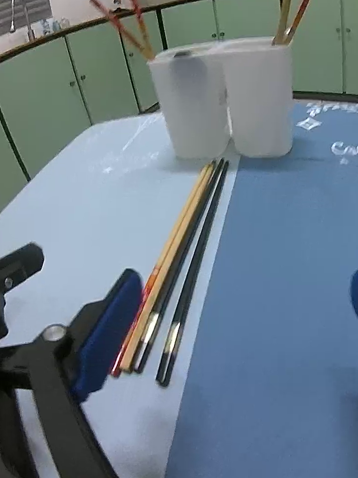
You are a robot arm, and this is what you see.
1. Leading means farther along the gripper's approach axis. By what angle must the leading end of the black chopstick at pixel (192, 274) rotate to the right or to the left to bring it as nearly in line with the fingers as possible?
Turn it 7° left
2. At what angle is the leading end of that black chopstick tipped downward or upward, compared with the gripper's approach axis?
22° up
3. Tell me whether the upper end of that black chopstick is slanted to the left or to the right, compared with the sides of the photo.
Right
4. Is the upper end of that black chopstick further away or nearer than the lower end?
Further away
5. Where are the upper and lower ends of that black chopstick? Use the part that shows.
(228, 162) and (160, 385)
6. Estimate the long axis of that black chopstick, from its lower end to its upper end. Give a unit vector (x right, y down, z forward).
[0.28, -0.70, 0.66]
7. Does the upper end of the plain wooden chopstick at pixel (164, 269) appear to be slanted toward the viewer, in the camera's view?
No
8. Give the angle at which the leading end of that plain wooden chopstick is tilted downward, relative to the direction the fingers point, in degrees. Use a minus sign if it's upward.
-23
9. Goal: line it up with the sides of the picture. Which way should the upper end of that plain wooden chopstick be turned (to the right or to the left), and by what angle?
Turn it 23° left
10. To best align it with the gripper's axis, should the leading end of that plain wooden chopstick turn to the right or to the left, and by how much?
Turn it 10° left
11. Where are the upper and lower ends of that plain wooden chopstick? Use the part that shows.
(210, 169) and (123, 370)
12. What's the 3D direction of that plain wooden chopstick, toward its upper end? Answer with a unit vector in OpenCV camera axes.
[0.32, -0.71, 0.63]
